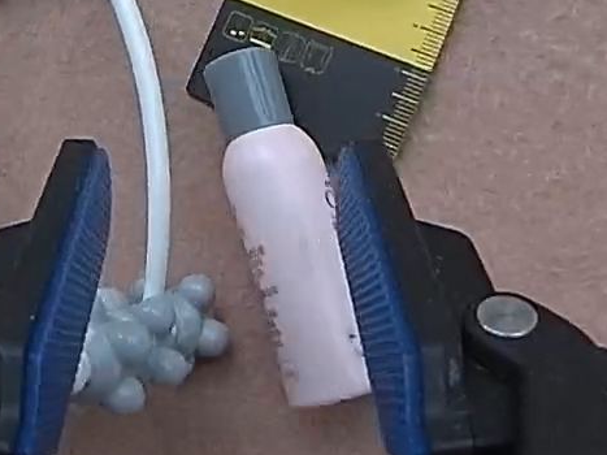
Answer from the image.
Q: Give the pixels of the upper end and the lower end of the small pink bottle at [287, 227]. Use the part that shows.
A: [238, 49] and [336, 404]
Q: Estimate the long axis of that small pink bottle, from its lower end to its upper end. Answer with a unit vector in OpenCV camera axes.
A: (-0.27, -0.95, 0.18)
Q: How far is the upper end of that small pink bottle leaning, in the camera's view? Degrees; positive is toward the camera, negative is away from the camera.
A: -11
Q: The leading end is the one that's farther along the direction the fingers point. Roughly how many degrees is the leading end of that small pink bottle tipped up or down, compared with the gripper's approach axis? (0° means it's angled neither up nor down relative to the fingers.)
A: 44° up.
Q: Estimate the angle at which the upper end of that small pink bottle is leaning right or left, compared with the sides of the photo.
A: 15° left.
